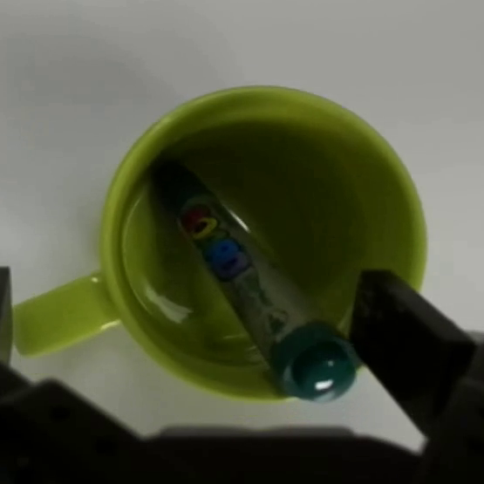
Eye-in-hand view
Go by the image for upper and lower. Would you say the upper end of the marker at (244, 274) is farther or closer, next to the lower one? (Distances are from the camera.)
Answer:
farther
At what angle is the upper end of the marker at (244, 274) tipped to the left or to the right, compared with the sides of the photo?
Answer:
37° to the left
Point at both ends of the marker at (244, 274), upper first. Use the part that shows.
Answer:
(160, 164) and (338, 396)
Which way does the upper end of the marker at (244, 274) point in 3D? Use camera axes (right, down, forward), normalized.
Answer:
(-0.41, -0.52, 0.75)
